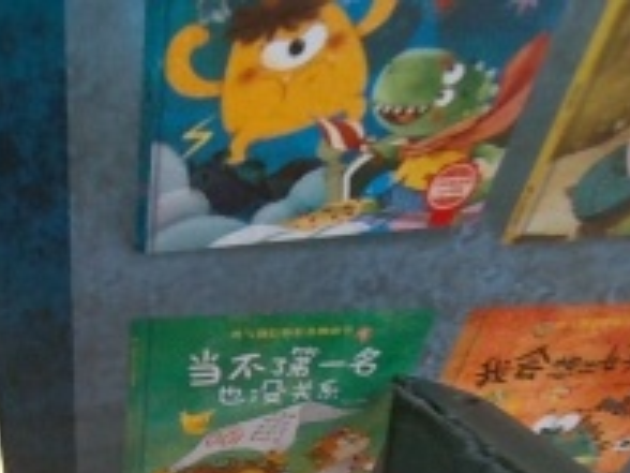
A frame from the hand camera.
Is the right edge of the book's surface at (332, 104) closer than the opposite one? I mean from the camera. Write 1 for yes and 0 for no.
0
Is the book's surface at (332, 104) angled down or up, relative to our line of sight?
Down
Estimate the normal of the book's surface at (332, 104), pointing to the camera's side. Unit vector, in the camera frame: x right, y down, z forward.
(0.31, 0.45, -0.83)
